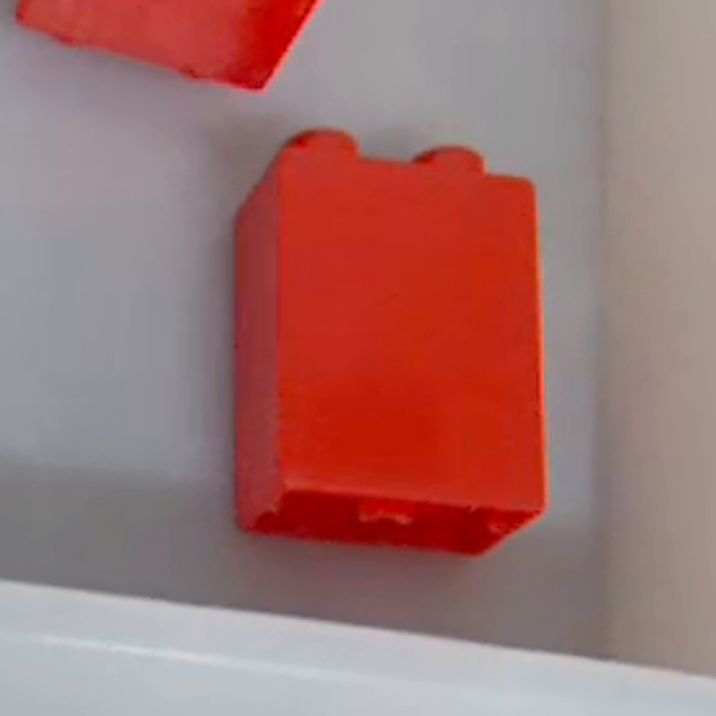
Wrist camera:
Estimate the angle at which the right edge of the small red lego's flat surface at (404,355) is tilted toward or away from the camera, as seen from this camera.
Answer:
25° away
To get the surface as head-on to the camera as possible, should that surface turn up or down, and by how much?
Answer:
turn it 24° down
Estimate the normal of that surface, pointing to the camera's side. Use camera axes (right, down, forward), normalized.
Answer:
(0.37, -0.37, -0.85)
